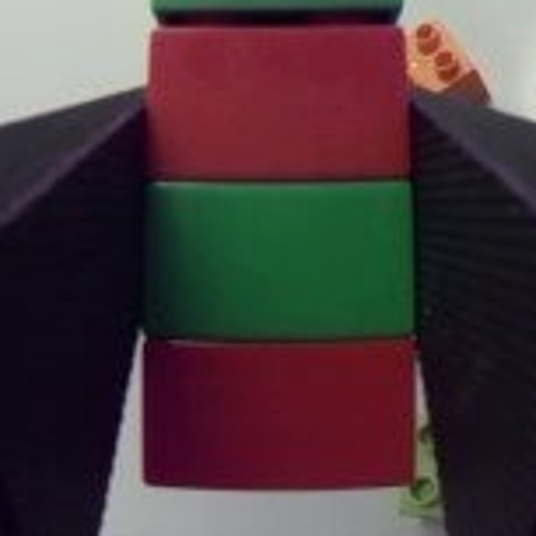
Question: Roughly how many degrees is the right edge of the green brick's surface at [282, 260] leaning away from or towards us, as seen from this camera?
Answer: away from us by 1°

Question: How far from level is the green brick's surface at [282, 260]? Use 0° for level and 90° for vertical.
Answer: 44°

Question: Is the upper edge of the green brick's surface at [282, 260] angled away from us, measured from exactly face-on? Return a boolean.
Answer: false

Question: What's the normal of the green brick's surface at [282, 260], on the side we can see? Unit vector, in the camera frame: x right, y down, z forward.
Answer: [0.00, 0.19, -0.98]

